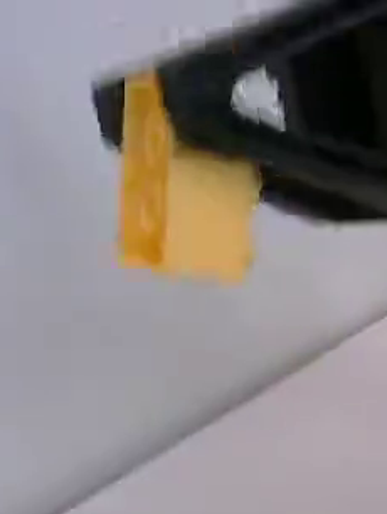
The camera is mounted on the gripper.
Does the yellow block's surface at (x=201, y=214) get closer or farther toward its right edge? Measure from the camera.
farther
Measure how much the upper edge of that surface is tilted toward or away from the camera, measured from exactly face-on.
toward the camera by 10 degrees
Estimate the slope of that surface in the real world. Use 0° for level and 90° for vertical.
85 degrees
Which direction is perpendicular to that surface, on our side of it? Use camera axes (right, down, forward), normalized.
(0.52, 0.19, -0.83)
